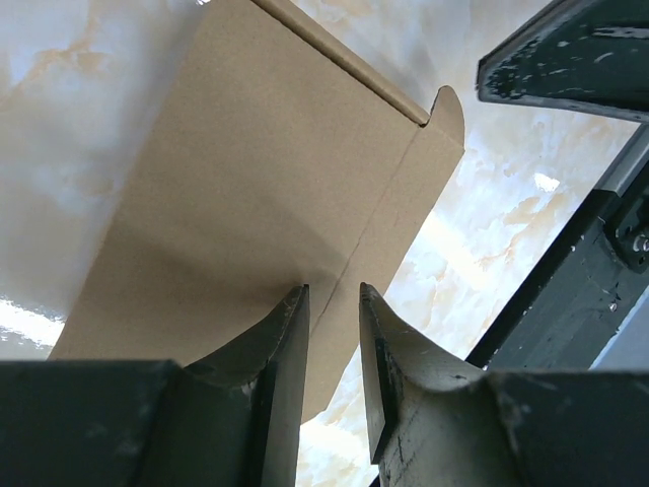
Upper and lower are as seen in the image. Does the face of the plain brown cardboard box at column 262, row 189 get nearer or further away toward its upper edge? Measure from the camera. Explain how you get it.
Normal (right, down, forward): (0.43, 0.31, -0.85)
Result: nearer
